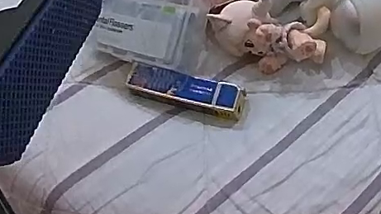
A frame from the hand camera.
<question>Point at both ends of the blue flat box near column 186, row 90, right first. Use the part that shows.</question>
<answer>column 244, row 103 and column 128, row 75</answer>
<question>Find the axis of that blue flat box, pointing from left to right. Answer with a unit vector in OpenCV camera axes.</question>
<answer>x=0.92, y=0.21, z=-0.34</answer>
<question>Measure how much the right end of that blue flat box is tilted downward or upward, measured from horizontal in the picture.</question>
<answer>Downward by 14 degrees.</answer>
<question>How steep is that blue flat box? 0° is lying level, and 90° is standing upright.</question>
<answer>1 degree.</answer>
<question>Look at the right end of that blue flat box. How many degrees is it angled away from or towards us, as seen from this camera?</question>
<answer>Towards us by 21 degrees.</answer>
